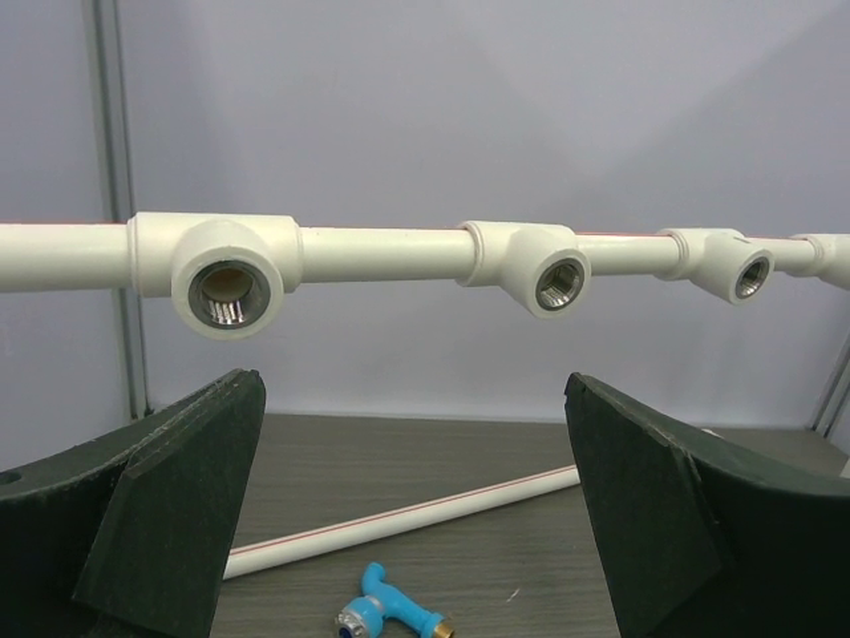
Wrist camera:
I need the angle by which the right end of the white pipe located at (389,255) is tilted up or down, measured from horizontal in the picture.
1 degree up
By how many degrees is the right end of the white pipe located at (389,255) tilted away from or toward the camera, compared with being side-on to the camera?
26 degrees away
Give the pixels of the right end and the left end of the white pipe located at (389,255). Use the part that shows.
(474,254) and (302,256)
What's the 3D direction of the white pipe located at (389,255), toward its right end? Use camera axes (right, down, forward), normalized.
x=0.87, y=-0.07, z=0.48
